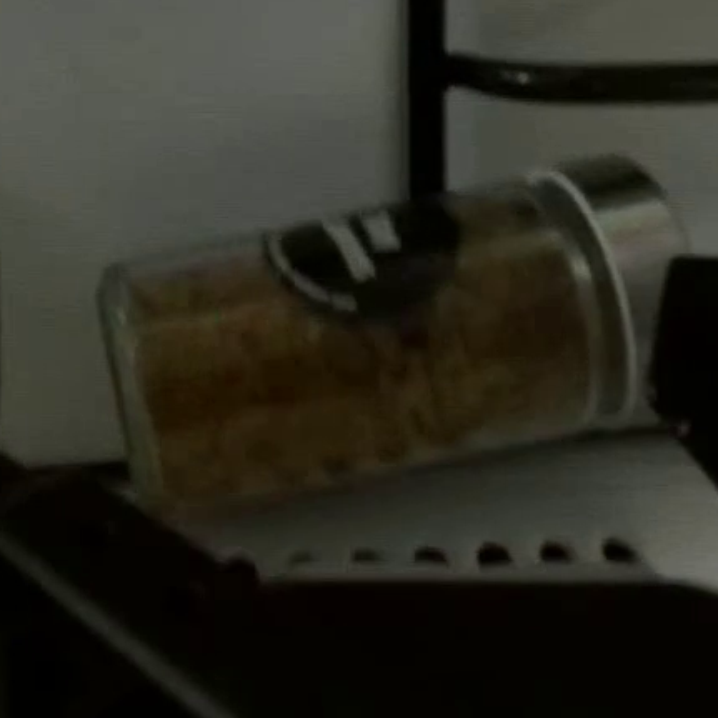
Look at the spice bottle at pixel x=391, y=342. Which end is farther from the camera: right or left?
Right.
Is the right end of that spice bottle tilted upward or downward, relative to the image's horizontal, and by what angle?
13° up.
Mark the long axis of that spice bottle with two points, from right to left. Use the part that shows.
x=696, y=270 and x=114, y=408
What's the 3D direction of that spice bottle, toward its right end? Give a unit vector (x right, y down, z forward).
x=0.96, y=-0.25, z=0.15
